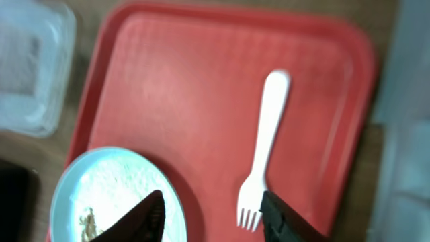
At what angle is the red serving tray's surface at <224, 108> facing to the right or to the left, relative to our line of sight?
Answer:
To the left by 15 degrees.
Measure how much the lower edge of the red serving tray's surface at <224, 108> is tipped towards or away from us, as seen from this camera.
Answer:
Towards us by 7 degrees.
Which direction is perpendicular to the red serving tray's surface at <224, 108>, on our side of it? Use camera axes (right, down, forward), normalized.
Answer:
x=-0.30, y=-0.06, z=-0.95
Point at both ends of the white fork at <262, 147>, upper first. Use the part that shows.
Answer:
<281, 69> and <242, 228>
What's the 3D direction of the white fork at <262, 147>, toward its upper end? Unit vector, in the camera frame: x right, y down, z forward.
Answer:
x=0.23, y=-0.97, z=-0.01
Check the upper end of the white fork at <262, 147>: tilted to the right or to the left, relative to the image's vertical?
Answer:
To the right.
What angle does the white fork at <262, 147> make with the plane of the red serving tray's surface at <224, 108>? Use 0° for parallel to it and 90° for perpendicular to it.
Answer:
0 degrees.
